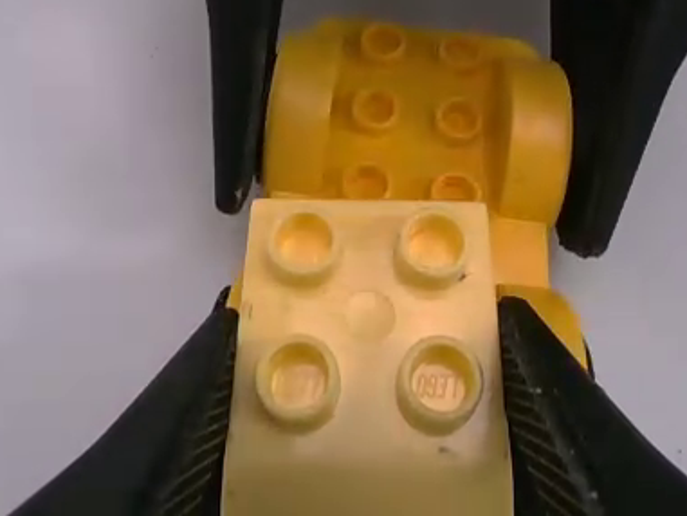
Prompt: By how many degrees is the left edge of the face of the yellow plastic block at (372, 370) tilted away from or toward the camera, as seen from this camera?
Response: 2° toward.

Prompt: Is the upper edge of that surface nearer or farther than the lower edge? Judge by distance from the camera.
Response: Farther.

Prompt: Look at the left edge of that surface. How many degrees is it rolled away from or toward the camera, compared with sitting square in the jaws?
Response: 2° toward.

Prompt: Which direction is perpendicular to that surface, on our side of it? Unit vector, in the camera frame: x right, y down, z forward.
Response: x=0.00, y=-0.34, z=-0.94

